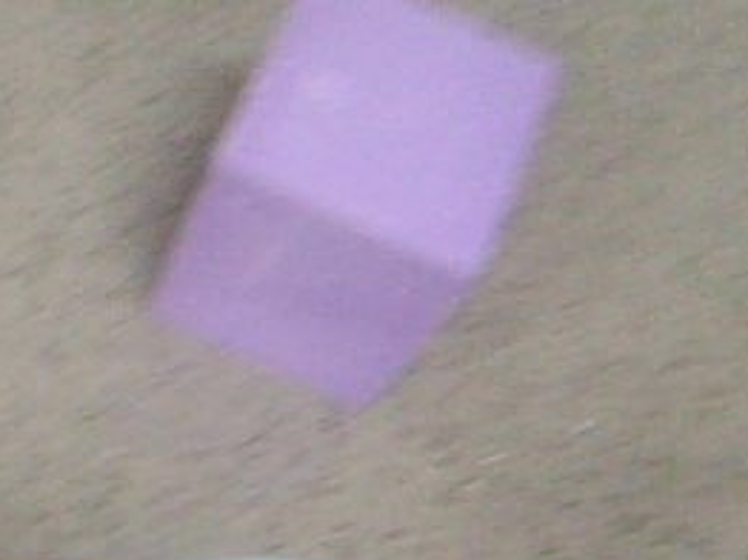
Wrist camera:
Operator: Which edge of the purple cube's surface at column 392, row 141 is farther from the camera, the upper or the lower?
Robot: Upper
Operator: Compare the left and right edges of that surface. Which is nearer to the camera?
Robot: Left
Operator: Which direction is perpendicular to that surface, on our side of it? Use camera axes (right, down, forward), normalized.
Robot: x=0.36, y=-0.51, z=-0.78
